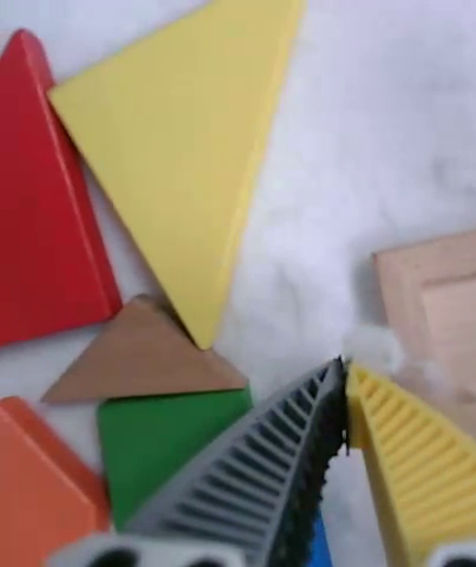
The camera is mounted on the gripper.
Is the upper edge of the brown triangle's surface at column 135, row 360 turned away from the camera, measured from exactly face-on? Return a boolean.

False

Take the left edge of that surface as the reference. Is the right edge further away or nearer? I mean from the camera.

Nearer.

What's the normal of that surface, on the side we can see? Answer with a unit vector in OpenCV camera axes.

[-0.19, 0.09, -0.98]

